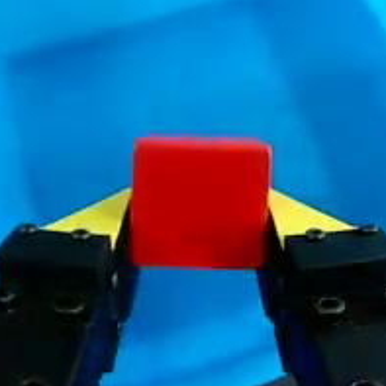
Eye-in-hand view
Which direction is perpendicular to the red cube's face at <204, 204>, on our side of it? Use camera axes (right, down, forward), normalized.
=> (0.01, 0.21, -0.98)
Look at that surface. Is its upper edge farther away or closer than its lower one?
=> Closer.
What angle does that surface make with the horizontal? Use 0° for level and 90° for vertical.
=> 23°.
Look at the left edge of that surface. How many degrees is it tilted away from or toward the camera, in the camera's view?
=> Toward by 2°.
